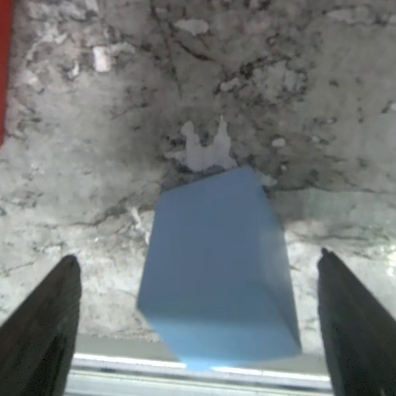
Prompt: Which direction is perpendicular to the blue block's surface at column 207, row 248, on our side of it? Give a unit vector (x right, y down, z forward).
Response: [-0.33, -0.35, -0.87]

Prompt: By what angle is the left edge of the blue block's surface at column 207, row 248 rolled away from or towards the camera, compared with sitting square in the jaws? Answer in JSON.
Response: {"direction": "away", "degrees": 19}

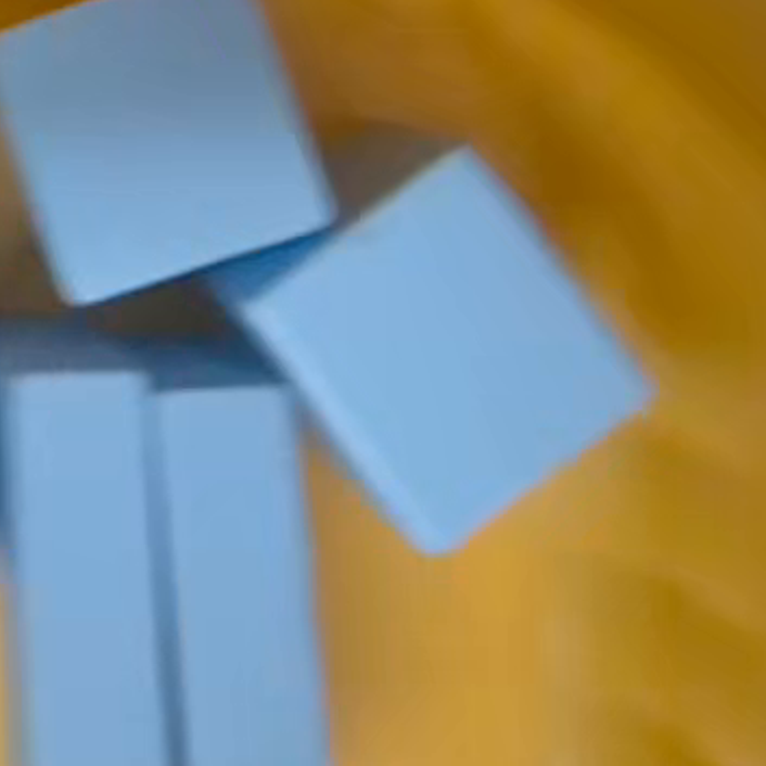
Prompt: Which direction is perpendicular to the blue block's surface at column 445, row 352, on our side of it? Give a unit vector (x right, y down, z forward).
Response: [0.28, 0.21, -0.94]

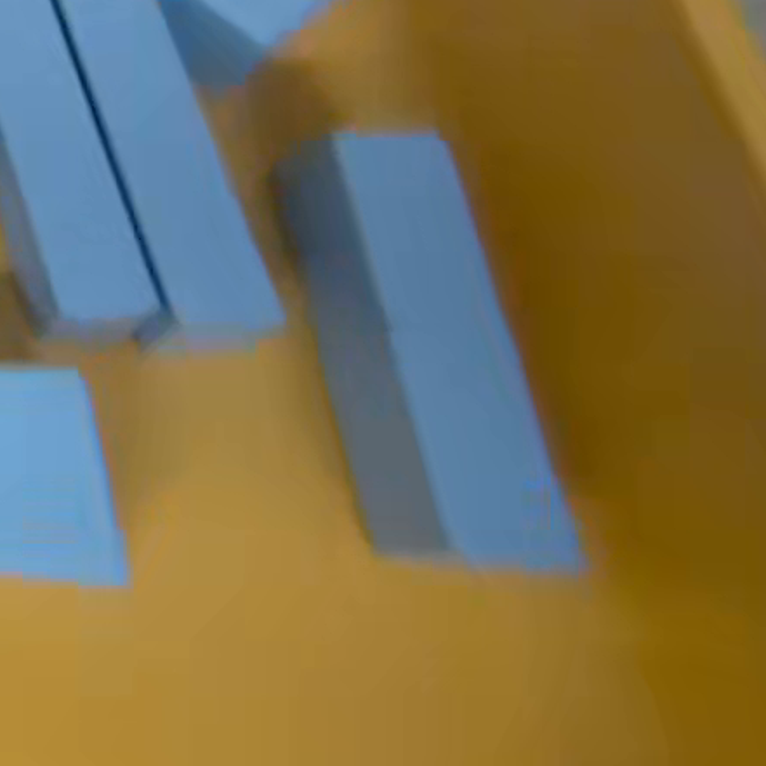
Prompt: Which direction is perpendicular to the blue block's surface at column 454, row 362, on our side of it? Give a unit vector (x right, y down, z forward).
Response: [0.30, -0.16, -0.94]

